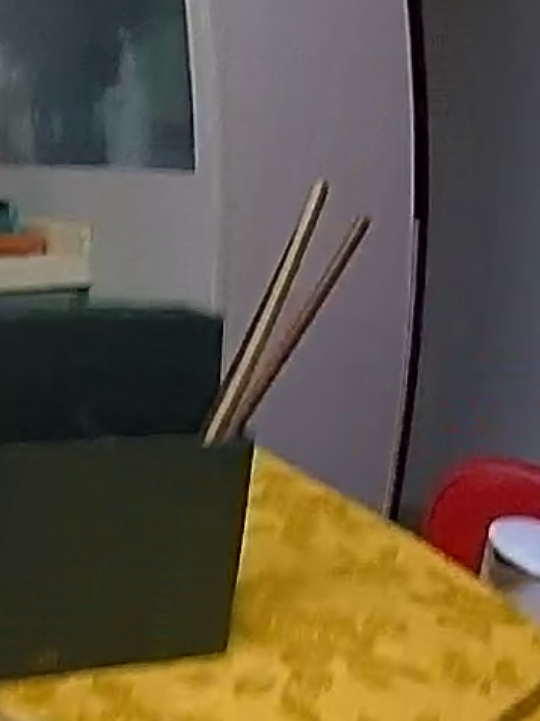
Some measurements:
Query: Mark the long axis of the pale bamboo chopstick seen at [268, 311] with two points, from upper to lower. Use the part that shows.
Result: [324, 181] and [208, 441]
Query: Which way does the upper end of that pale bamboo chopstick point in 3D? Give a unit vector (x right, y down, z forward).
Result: (0.42, -0.84, 0.34)
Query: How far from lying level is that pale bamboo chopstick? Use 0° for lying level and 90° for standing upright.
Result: 54°
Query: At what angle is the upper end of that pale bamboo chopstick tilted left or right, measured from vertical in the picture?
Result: 24° right
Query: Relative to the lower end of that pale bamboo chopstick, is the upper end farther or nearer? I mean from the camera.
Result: farther
